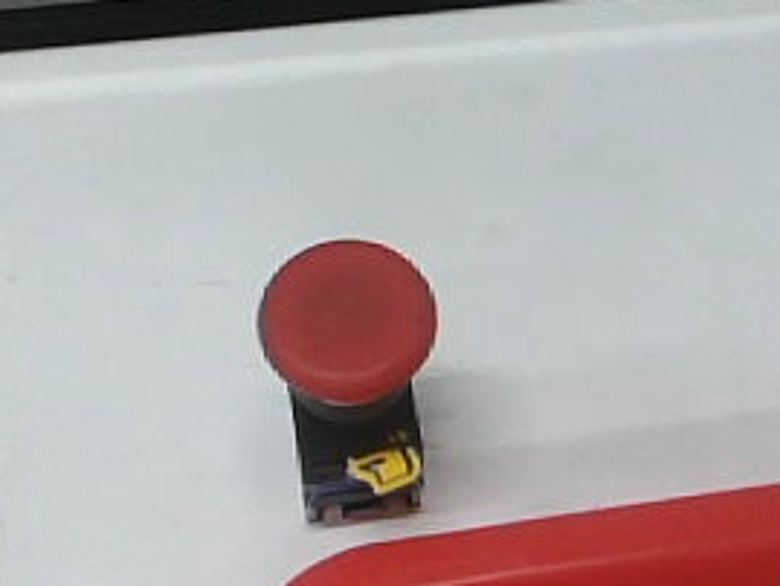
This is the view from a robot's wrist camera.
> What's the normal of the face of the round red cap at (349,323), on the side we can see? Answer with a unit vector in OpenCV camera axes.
[-0.01, -0.50, -0.87]
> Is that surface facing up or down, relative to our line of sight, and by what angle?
29° up
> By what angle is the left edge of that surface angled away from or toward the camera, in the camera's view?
2° away
